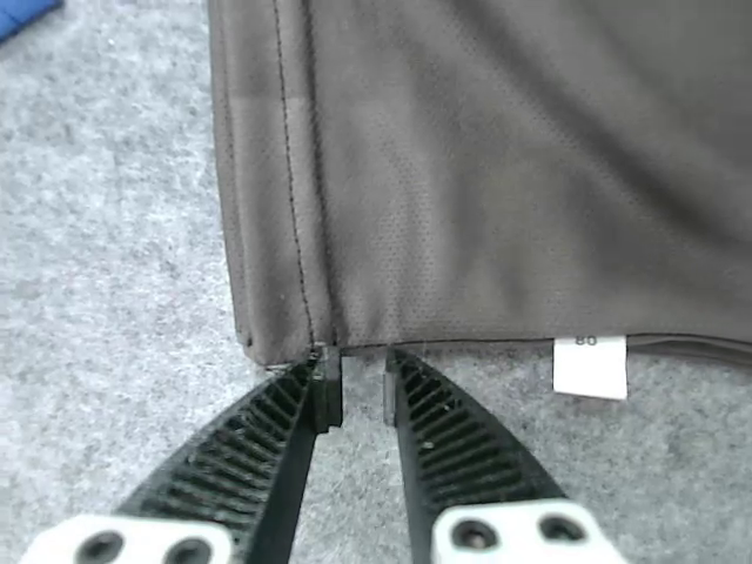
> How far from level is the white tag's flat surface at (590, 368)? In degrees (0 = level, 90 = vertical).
3 degrees.
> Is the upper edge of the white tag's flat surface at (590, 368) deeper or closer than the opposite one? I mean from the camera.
Closer.
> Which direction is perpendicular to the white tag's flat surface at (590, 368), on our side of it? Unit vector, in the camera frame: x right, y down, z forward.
x=-0.09, y=0.15, z=-0.99
